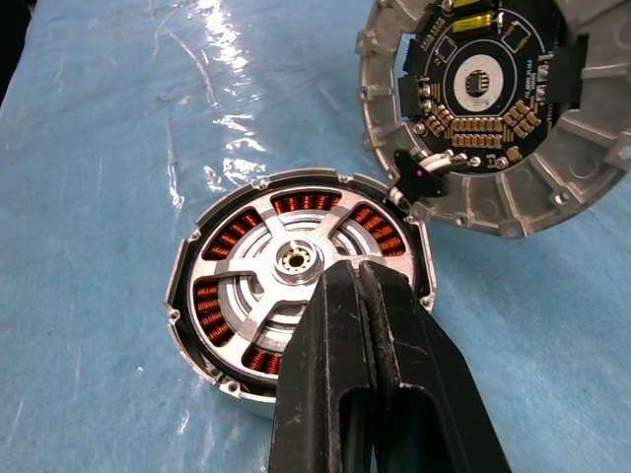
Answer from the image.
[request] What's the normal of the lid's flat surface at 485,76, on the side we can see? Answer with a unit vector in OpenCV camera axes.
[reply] x=-0.83, y=0.18, z=-0.53
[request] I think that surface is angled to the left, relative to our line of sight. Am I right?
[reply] yes
